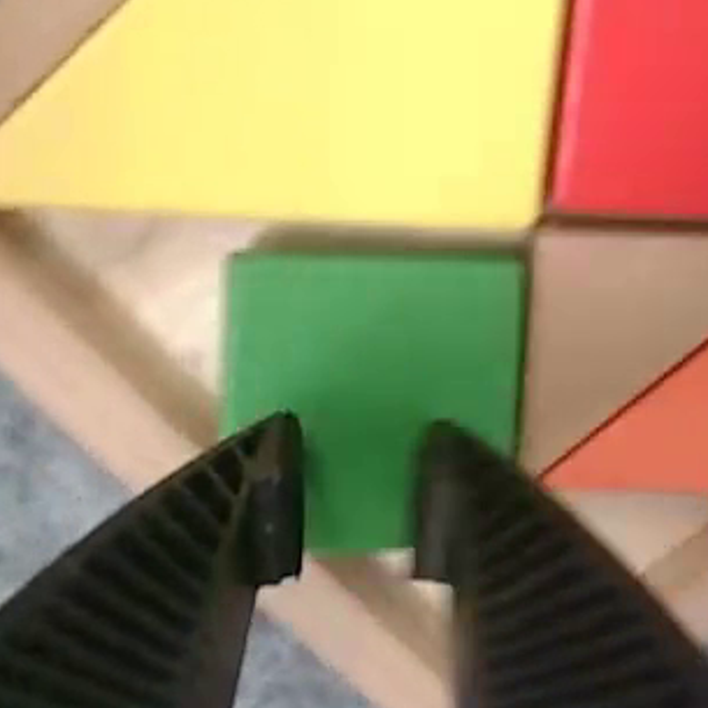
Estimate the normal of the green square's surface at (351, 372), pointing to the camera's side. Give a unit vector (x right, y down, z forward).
[-0.04, 0.20, -0.98]

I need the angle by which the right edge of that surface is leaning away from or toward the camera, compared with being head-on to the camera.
2 degrees toward the camera

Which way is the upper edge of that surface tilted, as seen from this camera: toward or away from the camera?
toward the camera

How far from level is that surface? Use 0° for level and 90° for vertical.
12 degrees

